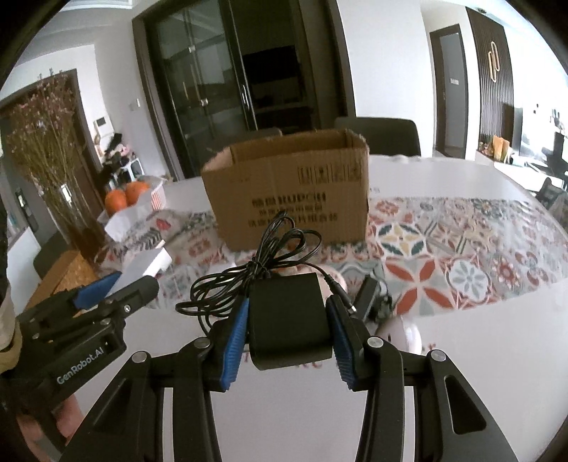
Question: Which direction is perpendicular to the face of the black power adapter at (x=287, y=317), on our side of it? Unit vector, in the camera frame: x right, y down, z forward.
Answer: [-0.06, -0.77, -0.64]

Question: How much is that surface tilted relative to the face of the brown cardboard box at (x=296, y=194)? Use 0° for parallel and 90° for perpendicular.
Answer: 88°

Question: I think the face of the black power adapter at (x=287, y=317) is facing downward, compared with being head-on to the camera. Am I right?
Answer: no

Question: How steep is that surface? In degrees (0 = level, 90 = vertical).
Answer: 7°

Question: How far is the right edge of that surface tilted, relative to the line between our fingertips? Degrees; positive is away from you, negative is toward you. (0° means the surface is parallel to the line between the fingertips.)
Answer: -3

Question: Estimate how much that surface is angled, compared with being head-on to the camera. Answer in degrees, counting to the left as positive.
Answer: 3

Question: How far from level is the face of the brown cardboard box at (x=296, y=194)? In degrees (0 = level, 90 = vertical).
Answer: 89°

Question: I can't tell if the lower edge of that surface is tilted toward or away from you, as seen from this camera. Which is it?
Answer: away

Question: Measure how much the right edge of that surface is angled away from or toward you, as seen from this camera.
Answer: 3° toward

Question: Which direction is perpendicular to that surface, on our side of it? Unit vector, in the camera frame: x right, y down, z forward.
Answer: [-0.09, 0.61, -0.79]

